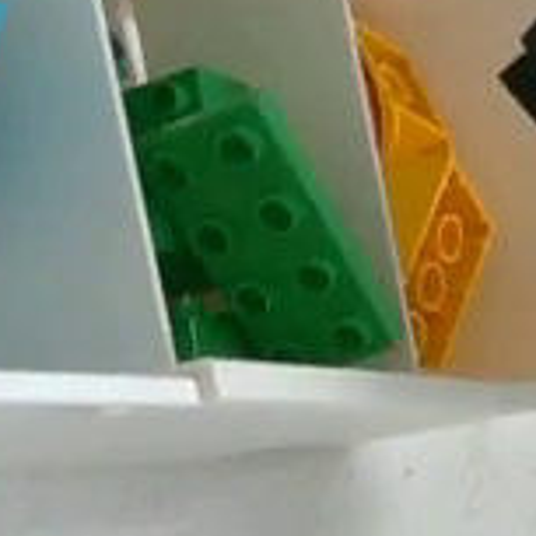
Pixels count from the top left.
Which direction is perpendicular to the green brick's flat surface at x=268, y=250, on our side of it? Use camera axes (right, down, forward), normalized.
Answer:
x=-0.40, y=0.24, z=-0.88
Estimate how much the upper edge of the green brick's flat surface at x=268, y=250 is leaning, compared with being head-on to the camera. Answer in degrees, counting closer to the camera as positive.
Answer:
14
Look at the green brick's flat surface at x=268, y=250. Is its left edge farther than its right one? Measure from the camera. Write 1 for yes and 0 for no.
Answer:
1
